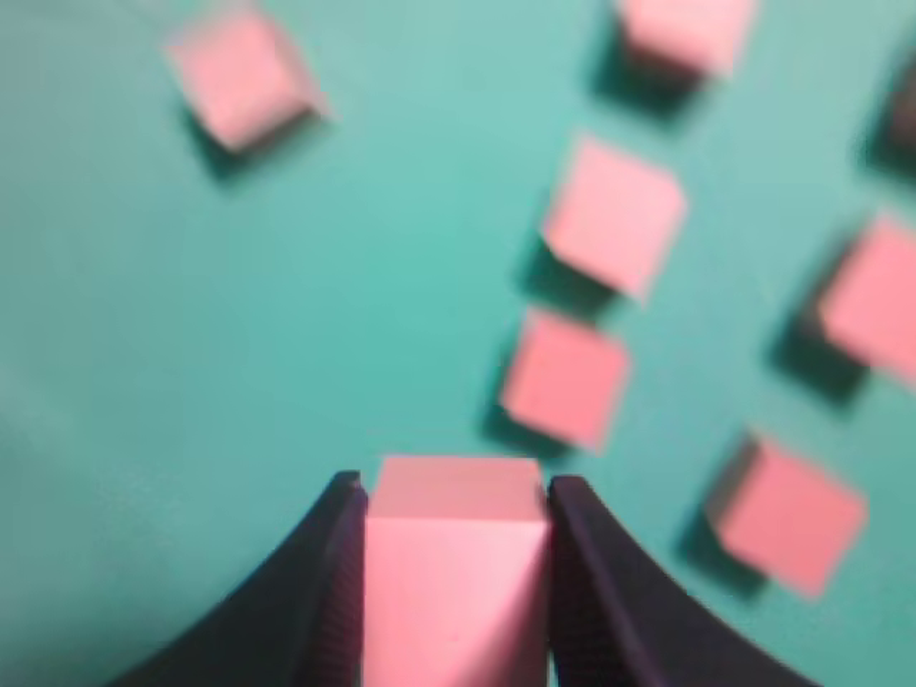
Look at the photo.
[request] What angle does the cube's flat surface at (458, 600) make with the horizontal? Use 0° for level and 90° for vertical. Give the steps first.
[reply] Normal (right, down, forward): x=-0.01, y=0.14, z=-0.99
Up: x=-0.18, y=0.14, z=-0.97
Result: 10 degrees
